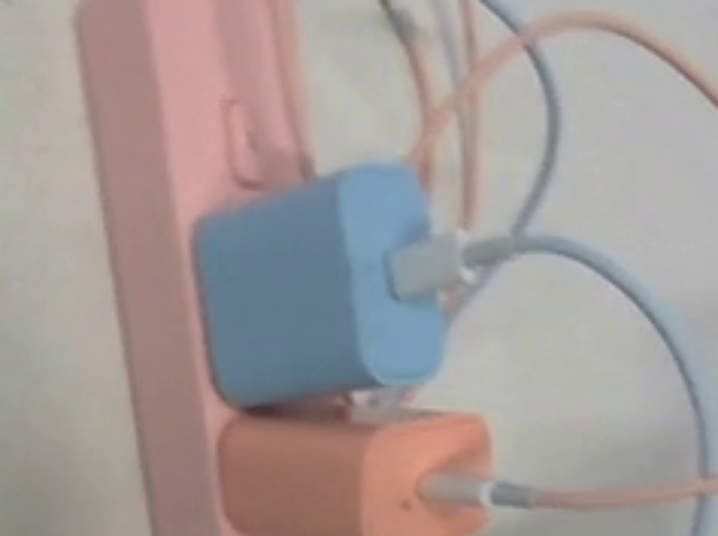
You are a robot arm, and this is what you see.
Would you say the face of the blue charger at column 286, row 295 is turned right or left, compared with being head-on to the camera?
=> left
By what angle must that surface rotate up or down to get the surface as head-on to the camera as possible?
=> turn it up by 3 degrees
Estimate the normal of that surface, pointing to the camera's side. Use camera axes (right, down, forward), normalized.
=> (-0.65, 0.02, -0.76)
